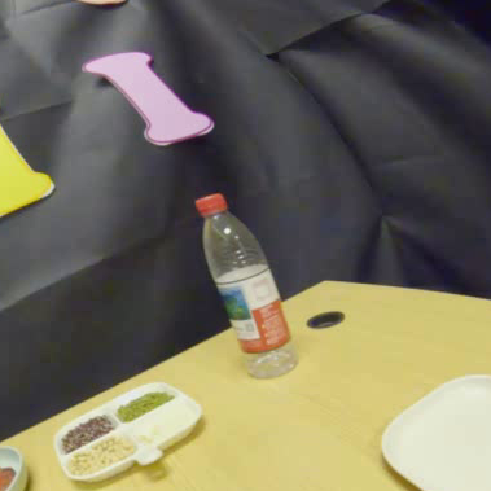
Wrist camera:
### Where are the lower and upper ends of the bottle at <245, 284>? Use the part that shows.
<273, 377> and <208, 195>

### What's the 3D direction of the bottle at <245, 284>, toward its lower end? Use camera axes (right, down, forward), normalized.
[0.30, 0.95, 0.01]

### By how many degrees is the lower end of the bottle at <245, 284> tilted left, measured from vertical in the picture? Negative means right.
-20

